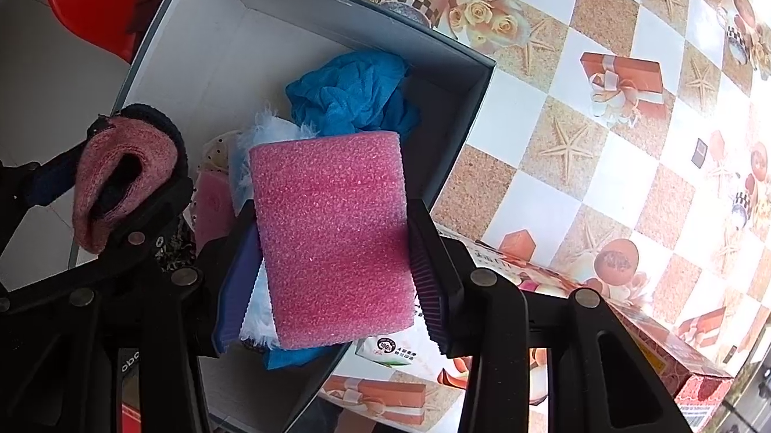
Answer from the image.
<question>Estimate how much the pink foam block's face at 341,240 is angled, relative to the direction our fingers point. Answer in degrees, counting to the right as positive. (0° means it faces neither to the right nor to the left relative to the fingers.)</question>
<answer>2</answer>
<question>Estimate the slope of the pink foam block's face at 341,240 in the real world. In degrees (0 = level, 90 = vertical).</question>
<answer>14 deg</answer>
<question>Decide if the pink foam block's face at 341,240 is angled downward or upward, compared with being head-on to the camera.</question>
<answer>Down</answer>
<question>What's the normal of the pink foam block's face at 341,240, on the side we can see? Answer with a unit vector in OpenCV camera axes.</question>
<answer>(0.17, 0.17, -0.97)</answer>
